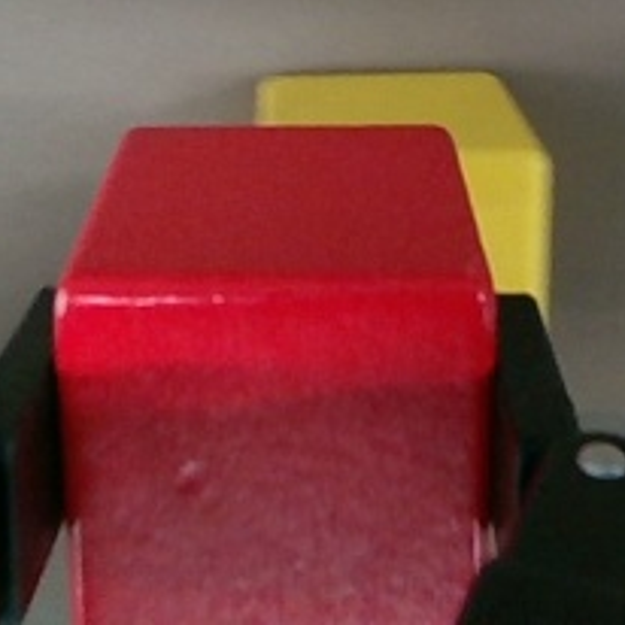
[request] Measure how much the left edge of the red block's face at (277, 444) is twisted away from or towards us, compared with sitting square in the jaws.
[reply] 2 deg towards us.
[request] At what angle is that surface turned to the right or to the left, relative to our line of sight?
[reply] 2 deg to the left.
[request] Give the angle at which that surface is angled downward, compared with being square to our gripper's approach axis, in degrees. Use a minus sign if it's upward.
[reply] 2
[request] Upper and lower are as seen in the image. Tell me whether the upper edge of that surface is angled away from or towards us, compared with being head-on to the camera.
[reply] Towards us.
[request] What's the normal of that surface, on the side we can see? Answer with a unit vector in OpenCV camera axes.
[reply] (0.00, 0.44, -0.90)
